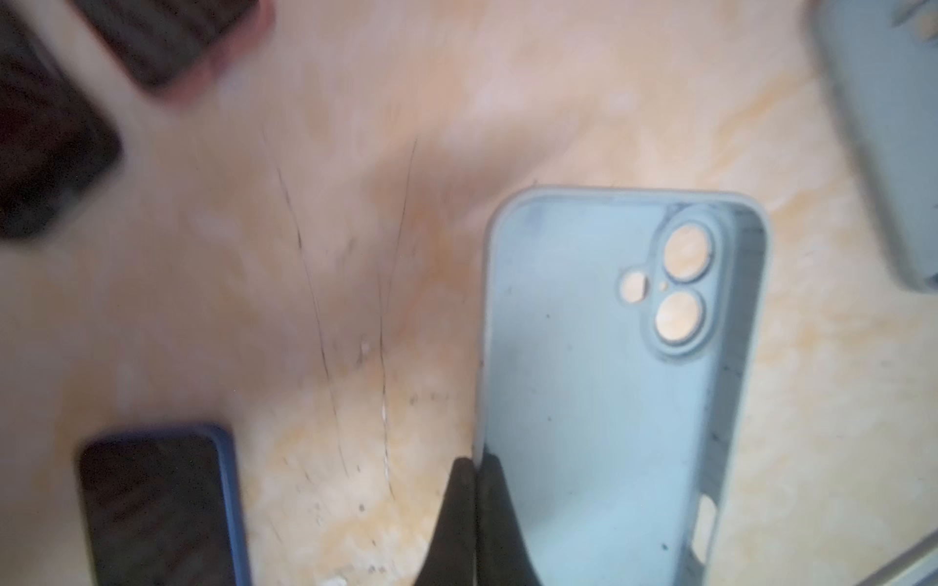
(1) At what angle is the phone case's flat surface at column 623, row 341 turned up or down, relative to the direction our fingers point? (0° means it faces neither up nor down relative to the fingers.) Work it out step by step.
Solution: Normal (right, down, forward): x=0.11, y=0.15, z=-0.98
Fingers: x=0.01, y=-0.46, z=0.89
Result: up by 19°
